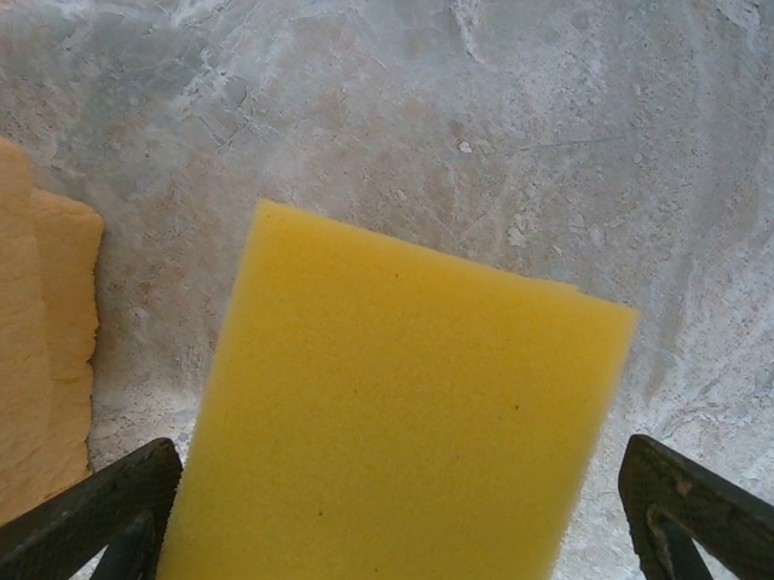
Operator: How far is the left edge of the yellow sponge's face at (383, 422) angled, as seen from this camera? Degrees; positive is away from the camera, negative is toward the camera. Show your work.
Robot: Normal (right, down, forward): [0.01, -0.02, -1.00]
Result: 0
